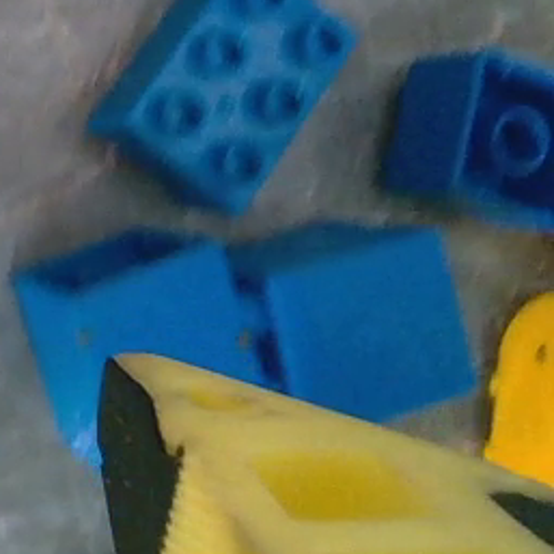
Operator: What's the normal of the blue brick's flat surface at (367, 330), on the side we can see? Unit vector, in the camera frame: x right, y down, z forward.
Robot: [0.58, 0.11, -0.81]
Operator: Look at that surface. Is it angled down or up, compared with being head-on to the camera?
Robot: Down
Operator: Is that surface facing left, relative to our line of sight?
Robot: Nope
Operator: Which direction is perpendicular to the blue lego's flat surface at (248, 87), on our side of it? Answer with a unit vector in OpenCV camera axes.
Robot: [0.57, 0.10, -0.81]
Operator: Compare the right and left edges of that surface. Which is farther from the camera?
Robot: The right edge
